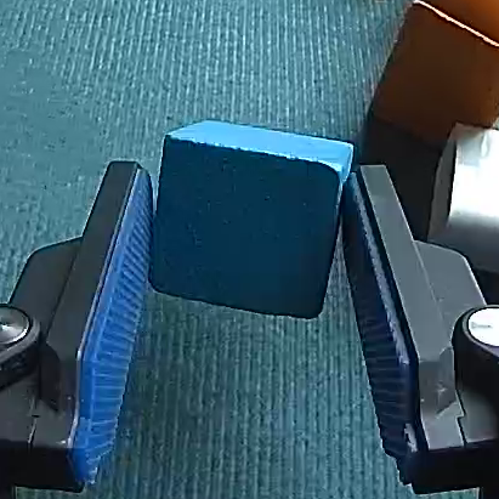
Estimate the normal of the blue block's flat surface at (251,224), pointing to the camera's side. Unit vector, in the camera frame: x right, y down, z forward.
(-0.13, 0.41, -0.90)
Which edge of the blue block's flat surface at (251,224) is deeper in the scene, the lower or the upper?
Lower.
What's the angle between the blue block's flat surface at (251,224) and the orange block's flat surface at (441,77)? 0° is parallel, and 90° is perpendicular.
42°.
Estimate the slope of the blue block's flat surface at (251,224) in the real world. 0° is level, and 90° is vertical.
51°.
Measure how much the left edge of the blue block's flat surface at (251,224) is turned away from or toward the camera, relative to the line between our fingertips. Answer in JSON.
{"direction": "away", "degrees": 9}
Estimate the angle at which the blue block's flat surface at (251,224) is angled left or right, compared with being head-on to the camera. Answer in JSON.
{"direction": "left", "degrees": 8}
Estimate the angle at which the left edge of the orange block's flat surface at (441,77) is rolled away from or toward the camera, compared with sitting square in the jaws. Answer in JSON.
{"direction": "away", "degrees": 36}
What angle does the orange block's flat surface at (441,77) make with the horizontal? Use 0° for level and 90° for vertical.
88°.
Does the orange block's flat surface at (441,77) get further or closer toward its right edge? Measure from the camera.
Closer.
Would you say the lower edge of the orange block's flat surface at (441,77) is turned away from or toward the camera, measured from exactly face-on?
Away.
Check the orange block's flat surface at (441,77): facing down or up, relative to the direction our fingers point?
Down.
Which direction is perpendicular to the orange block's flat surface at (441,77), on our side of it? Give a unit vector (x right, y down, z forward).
(-0.58, 0.70, -0.42)
